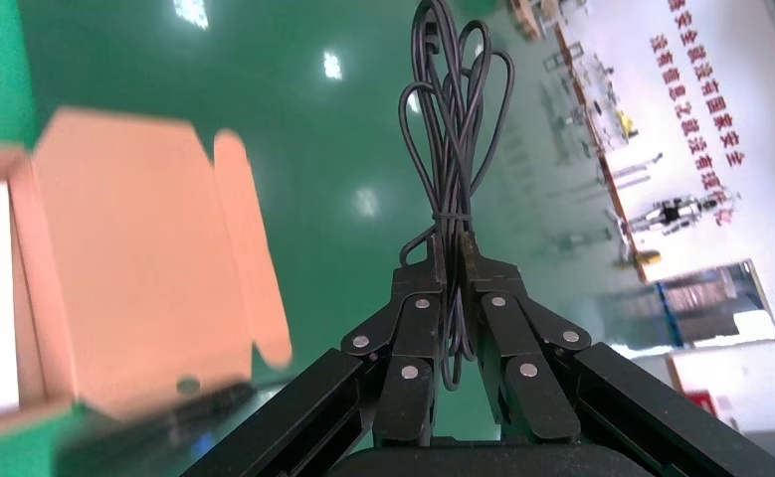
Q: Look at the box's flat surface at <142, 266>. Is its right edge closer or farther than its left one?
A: Farther
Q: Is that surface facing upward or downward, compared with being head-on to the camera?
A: Up
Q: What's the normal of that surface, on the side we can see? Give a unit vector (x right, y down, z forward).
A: (0.70, -0.24, -0.67)
